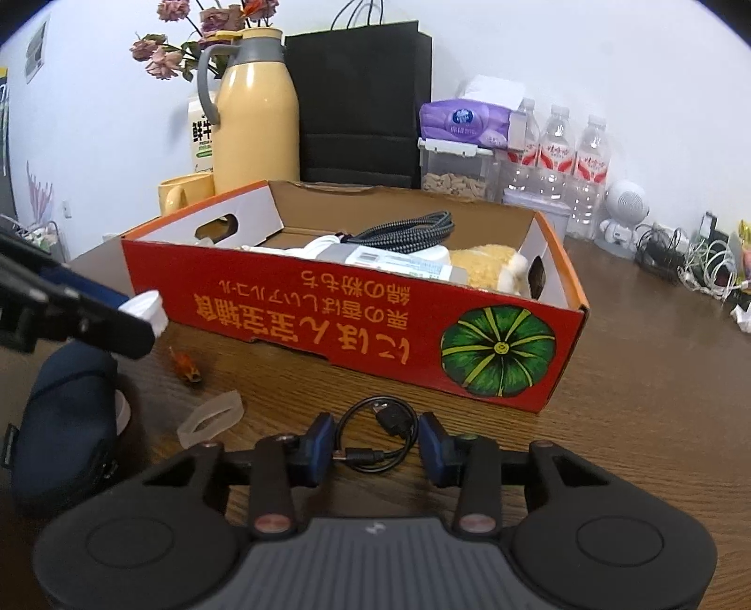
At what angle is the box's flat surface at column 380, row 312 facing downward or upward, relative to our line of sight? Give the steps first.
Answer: Normal (right, down, forward): (-0.31, 0.50, -0.81)
Result: 33 degrees down
